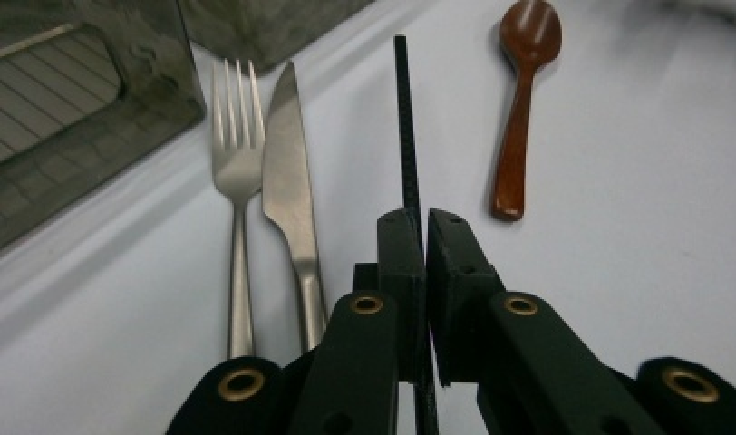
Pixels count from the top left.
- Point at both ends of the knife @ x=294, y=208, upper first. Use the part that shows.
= x=273, y=63 and x=315, y=349
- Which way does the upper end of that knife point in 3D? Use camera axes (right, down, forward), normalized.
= (-0.21, -0.84, 0.50)
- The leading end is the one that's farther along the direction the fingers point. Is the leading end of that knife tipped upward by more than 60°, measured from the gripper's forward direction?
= no
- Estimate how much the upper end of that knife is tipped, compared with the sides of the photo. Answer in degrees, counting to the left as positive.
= 8
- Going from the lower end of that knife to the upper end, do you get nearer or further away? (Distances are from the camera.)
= further away
